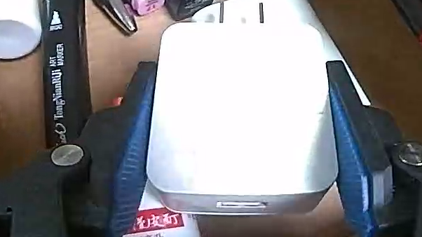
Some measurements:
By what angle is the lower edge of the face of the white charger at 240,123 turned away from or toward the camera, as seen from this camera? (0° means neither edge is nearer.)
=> 16° toward
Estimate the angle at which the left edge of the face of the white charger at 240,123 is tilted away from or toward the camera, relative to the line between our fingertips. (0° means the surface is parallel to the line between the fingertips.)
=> 1° toward
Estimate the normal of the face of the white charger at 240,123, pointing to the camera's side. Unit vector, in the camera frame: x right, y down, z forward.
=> (-0.02, -0.29, -0.96)
